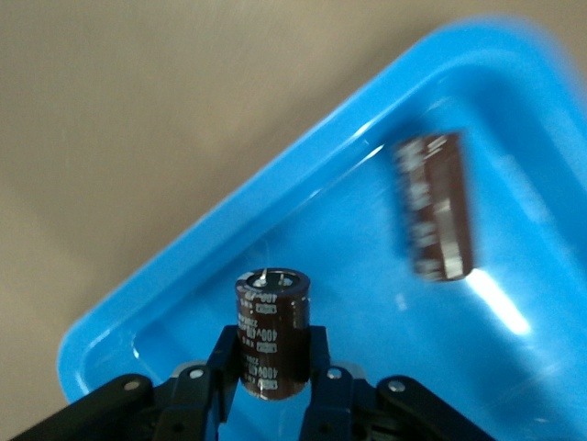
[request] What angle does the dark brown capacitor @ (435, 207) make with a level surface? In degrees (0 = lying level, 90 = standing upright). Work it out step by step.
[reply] Ends: lower (445, 280); upper (426, 135)
Axis, upper to lower (right, down, forward): (0.20, 0.97, 0.16)
Up: (-0.09, 0.19, -0.98)
Result: 1°
